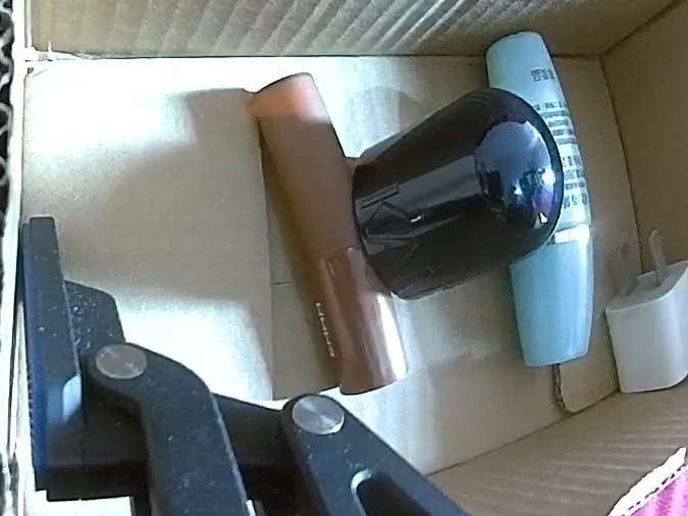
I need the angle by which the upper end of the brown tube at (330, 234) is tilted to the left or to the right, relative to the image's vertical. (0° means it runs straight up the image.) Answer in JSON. {"direction": "left", "degrees": 18}
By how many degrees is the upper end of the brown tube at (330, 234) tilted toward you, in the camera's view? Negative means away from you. -2
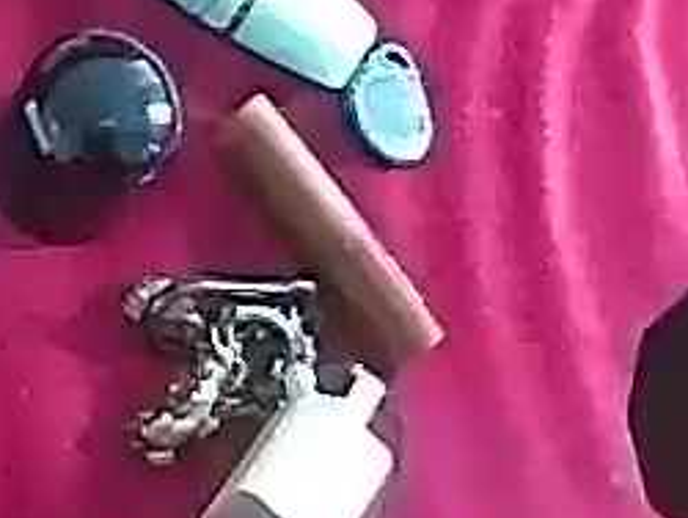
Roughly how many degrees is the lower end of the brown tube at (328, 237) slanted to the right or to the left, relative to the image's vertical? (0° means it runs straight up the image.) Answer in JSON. {"direction": "right", "degrees": 36}
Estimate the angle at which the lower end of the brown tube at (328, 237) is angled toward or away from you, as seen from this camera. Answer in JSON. {"direction": "toward", "degrees": 3}
